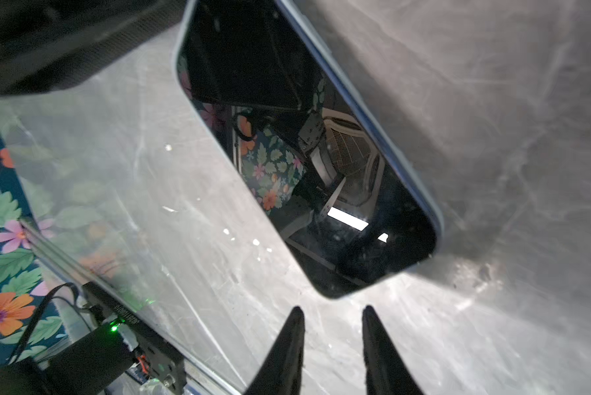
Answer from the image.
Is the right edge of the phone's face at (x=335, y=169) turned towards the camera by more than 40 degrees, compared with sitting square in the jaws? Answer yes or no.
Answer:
No.
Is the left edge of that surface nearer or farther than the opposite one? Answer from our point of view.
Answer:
Farther.
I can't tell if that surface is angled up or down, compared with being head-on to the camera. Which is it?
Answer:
Down.
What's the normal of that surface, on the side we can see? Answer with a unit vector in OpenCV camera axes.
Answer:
(-0.49, 0.33, -0.80)
